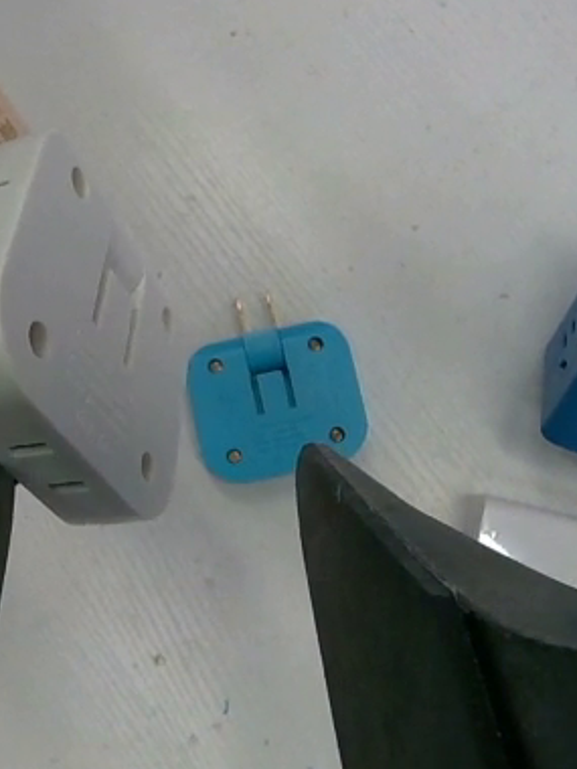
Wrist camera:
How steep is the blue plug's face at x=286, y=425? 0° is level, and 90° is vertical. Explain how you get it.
Normal (right, down, forward): (0.00, -0.14, -0.99)
Up: (0.00, -0.14, -0.99)
Result: 0°
